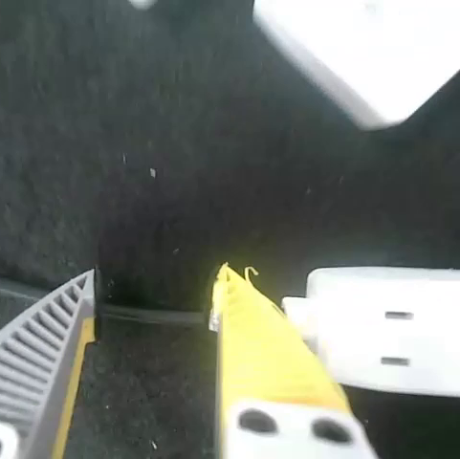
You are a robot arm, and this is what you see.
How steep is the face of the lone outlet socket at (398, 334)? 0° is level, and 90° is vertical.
15°.
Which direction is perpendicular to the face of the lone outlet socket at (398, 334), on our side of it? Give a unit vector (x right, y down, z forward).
x=0.01, y=-0.10, z=-1.00
